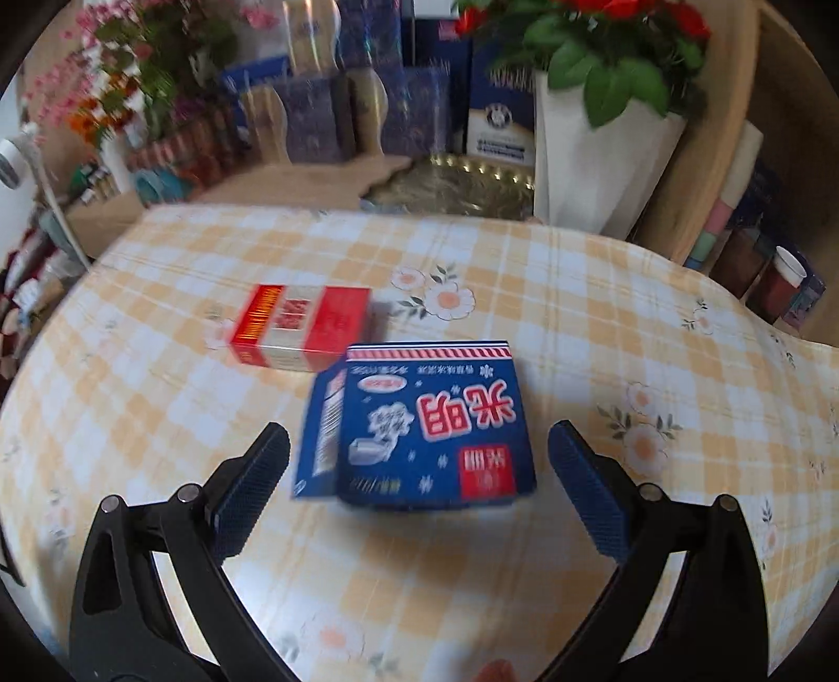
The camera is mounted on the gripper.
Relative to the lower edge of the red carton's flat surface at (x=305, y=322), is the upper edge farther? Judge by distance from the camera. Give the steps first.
Normal (right, down, forward): [0.01, -0.59, -0.81]
Result: yes
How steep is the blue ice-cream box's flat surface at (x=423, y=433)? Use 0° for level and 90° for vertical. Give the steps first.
Normal (right, down, forward): [0.02, -0.60, -0.80]
Up: [0.01, -0.61, -0.79]
Result: 1°
